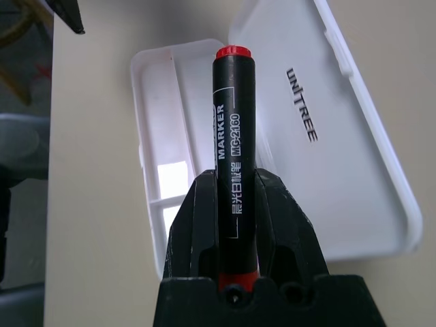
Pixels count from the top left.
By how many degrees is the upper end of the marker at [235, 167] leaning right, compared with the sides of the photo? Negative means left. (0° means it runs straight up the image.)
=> -3
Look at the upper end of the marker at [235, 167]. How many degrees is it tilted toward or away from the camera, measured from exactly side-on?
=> 4 degrees away from the camera.
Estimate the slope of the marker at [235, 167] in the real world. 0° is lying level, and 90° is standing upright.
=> 14 degrees.
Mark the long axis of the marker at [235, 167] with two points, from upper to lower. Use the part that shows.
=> [229, 45] and [240, 290]
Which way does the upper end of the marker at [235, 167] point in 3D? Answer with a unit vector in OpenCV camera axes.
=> x=-0.04, y=-1.00, z=0.07
